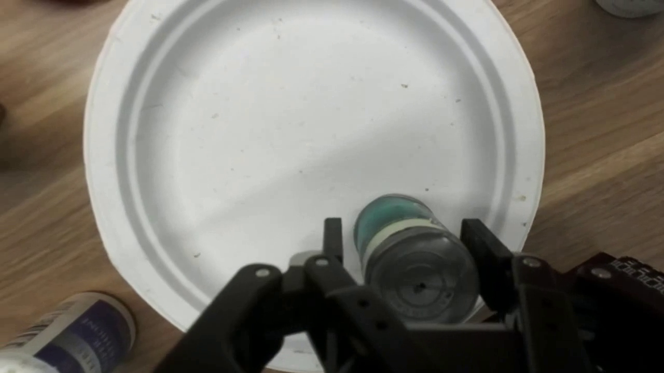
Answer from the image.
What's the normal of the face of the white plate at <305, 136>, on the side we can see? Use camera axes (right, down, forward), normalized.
x=0.01, y=0.24, z=-0.97

